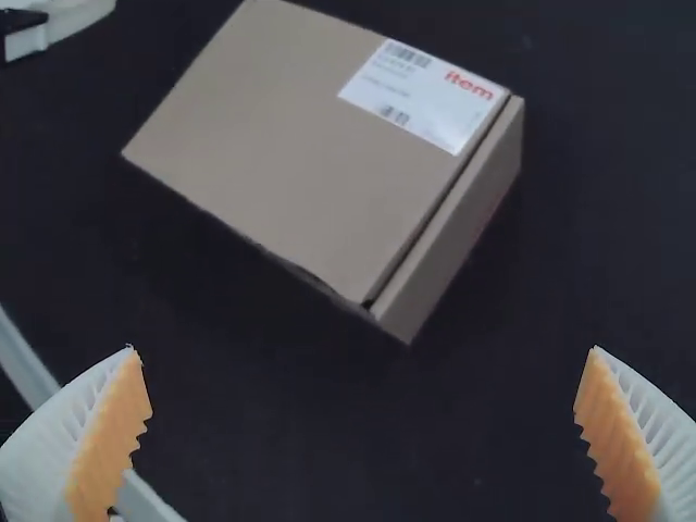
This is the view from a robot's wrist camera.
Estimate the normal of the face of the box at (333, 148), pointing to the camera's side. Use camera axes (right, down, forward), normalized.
(-0.25, -0.29, -0.92)
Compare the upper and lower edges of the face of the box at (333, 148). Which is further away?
Upper.
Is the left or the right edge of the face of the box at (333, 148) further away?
Left.
